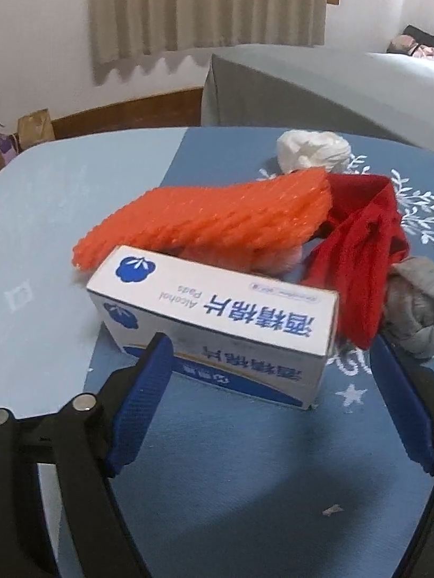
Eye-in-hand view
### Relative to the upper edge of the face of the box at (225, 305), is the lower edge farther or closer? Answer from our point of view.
closer

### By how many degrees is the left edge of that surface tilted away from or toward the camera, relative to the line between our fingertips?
1° toward the camera

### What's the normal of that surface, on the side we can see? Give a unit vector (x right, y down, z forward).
(-0.09, -0.65, -0.75)

